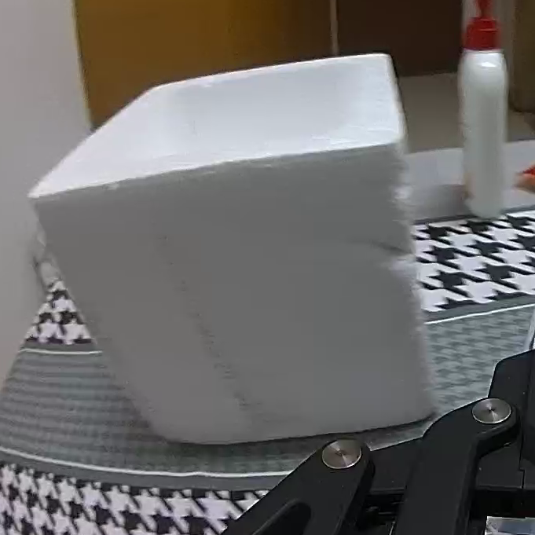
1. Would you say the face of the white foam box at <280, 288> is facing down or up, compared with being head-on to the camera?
down
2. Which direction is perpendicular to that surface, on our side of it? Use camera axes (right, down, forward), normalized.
(-0.12, 0.58, -0.81)
